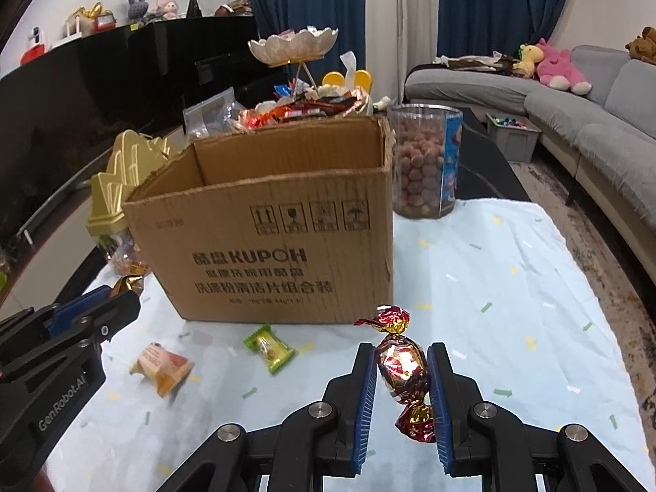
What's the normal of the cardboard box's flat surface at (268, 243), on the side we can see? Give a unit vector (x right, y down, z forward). (-0.13, 0.63, -0.77)
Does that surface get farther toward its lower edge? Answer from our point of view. Yes
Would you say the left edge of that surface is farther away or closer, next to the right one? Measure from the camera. Farther away
